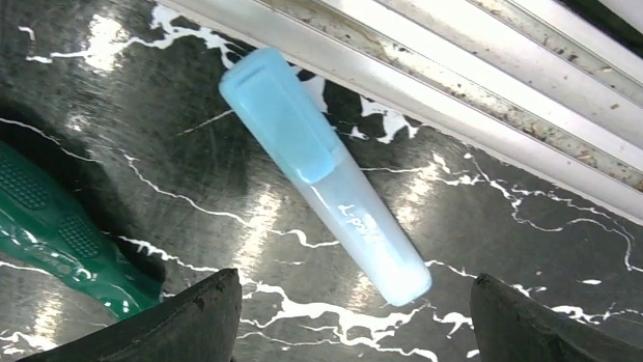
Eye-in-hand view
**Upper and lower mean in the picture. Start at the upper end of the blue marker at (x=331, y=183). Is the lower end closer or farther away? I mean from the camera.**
Farther away

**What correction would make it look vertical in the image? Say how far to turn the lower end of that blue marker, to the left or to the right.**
Turn it 36° left

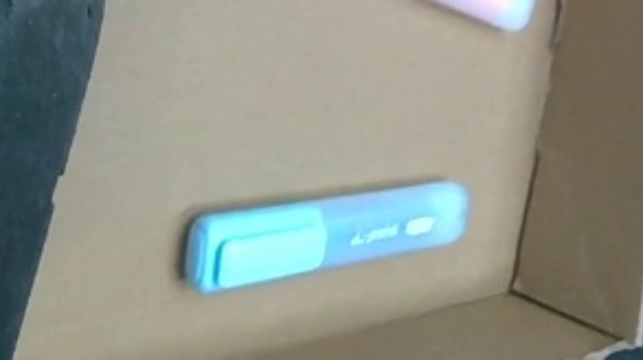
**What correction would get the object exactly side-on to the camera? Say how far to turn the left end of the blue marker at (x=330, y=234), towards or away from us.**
Turn it 41° away from us

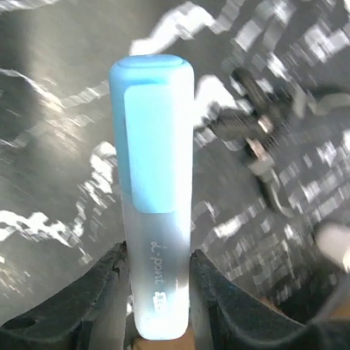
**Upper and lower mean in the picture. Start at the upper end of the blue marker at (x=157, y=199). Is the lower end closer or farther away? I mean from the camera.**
Farther away

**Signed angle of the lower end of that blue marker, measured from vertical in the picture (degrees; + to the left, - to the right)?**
-2

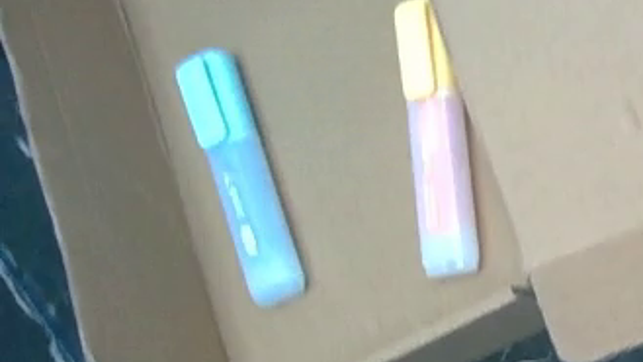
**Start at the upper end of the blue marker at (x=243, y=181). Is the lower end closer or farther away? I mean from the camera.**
Closer

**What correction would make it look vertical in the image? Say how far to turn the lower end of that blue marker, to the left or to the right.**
Turn it 19° left

